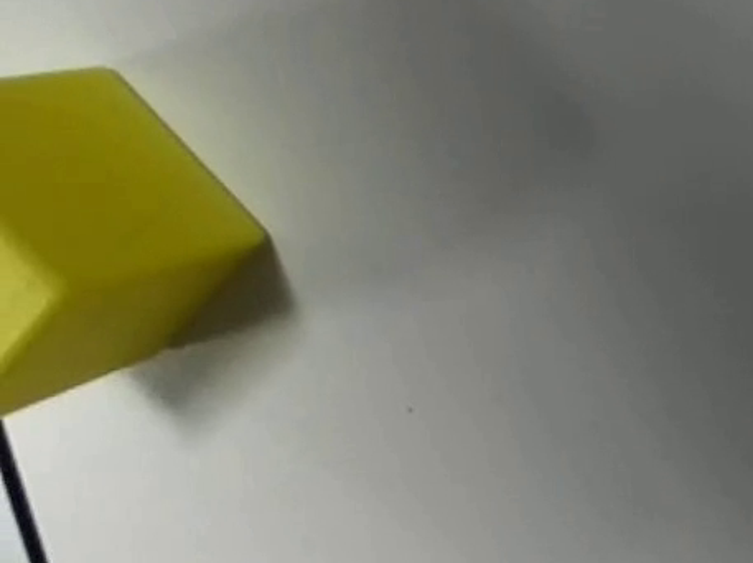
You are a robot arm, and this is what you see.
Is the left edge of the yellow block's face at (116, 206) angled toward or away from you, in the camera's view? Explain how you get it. Normal (right, down, forward): x=0.53, y=-0.58, z=-0.62
Result: toward me
